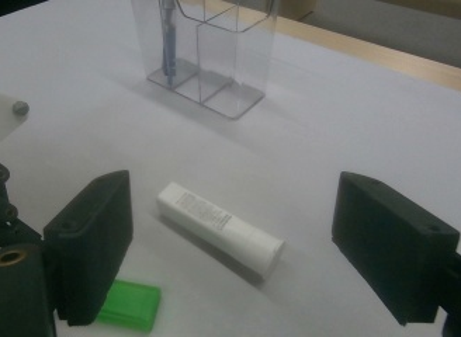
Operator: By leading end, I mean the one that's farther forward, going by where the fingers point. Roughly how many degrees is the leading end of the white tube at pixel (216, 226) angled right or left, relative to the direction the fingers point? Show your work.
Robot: Ends: left (159, 193); right (275, 261)
Axis, right to left (right, down, forward): [-0.83, -0.39, 0.39]
Fingers: [-0.08, -0.31, 0.95]
Result: 55° left
